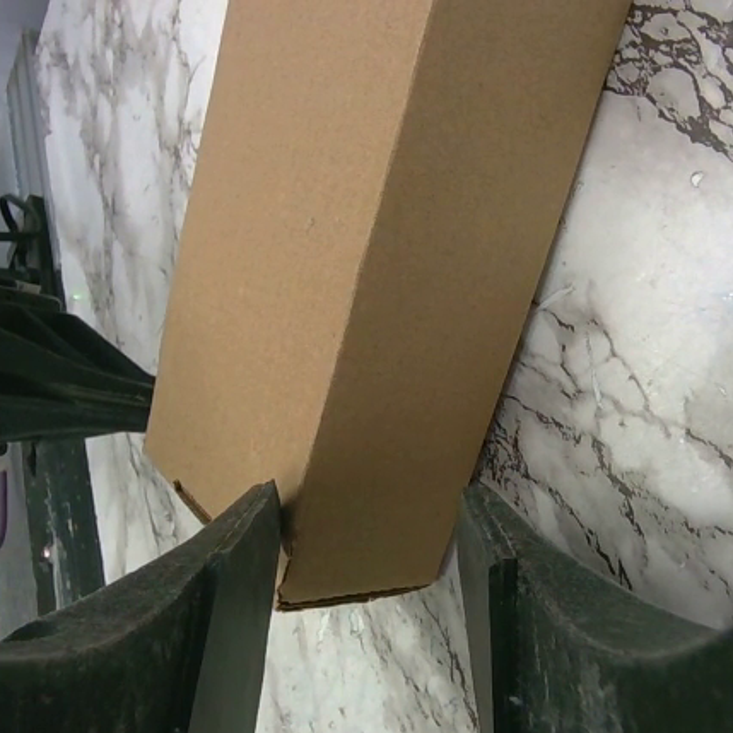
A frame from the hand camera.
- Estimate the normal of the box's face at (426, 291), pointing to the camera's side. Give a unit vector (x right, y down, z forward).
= x=0.48, y=0.31, z=-0.82
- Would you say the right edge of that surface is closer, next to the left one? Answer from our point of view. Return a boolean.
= False
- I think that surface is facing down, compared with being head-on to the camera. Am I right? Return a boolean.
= True
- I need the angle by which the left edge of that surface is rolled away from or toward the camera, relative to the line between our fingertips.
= Toward the camera by 31°
